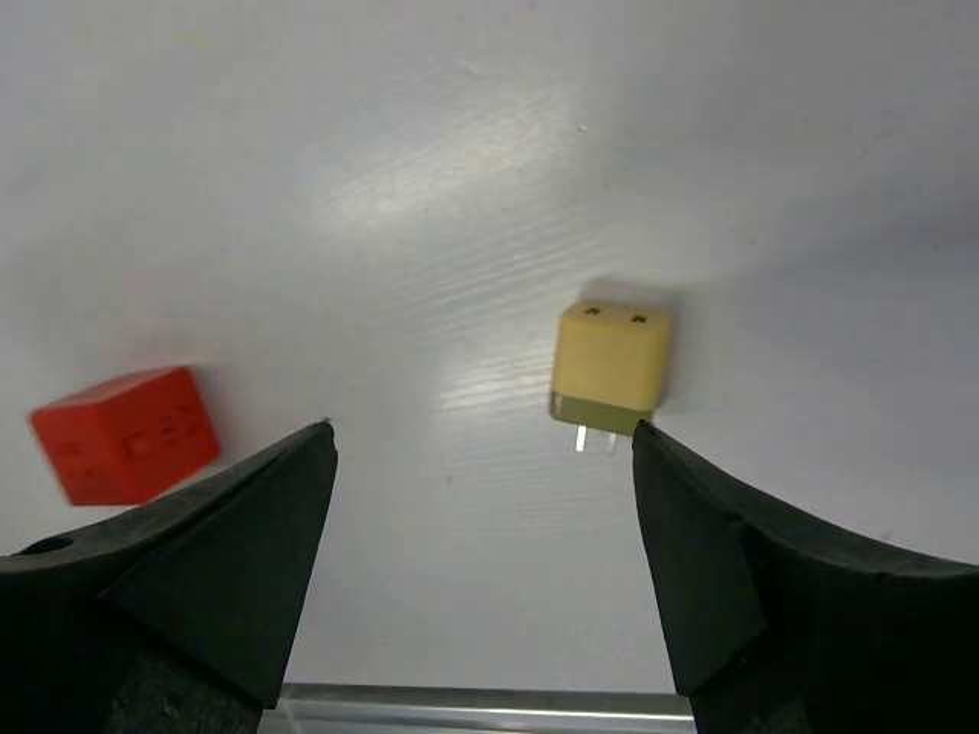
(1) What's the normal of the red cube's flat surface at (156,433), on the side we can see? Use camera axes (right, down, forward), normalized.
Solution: x=0.89, y=-0.07, z=-0.45
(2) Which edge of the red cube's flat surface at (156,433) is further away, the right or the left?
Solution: The right edge.
